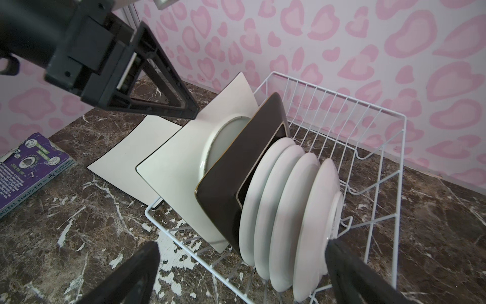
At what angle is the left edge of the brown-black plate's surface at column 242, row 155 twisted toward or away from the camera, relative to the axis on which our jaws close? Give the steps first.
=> Normal (right, down, forward): (0.56, -0.16, -0.81)
Line between the fingertips: (1.00, 0.00, 0.02)
Result: Toward by 33°
